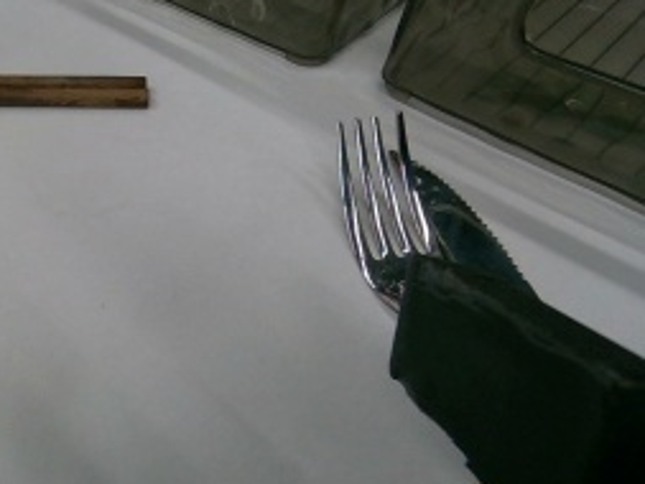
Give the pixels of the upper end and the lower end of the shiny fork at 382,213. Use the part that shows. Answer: 367,117 and 397,309
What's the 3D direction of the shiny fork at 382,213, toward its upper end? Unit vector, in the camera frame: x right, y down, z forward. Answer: x=-0.05, y=-0.78, z=0.62
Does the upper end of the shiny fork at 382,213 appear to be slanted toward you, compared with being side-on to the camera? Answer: No.
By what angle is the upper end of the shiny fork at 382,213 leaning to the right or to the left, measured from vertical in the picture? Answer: Left by 9 degrees.
